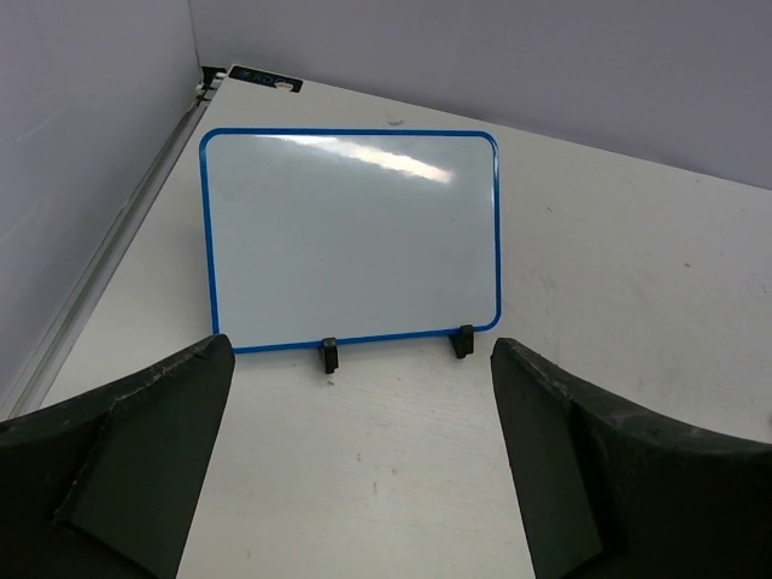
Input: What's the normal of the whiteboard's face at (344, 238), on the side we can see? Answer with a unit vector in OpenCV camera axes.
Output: x=0.26, y=0.10, z=-0.96
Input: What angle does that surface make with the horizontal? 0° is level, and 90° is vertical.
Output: 39°.
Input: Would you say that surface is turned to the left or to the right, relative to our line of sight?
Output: Right.
